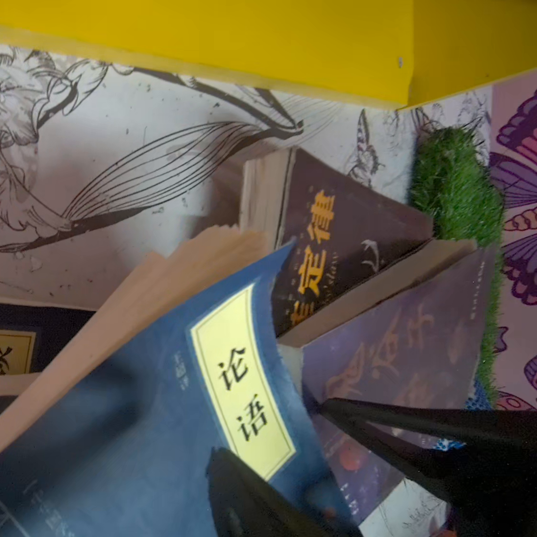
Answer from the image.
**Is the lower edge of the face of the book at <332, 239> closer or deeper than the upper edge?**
Deeper.

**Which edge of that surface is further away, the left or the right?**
The right edge.

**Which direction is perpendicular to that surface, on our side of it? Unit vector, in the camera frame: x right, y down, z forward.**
(0.86, 0.13, -0.49)

